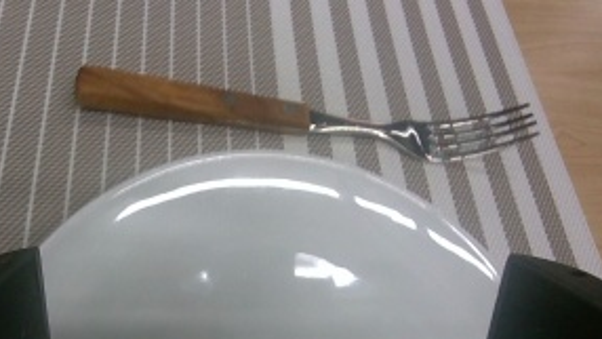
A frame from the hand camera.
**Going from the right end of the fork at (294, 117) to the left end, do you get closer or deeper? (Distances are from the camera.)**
closer

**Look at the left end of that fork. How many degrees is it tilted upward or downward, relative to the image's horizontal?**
up by 9 deg

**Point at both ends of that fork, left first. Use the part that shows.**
(76, 85) and (531, 153)

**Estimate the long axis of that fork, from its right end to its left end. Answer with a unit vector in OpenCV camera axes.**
[-0.91, -0.12, -0.39]

